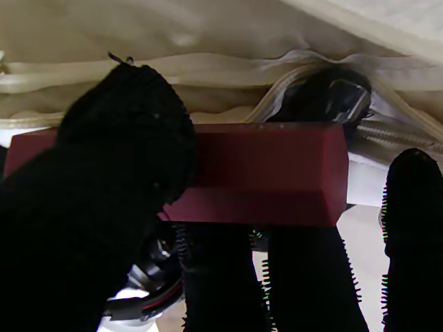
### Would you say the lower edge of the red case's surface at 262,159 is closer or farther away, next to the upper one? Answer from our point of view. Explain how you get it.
Normal (right, down, forward): x=-0.40, y=-0.17, z=-0.90
Result: Closer

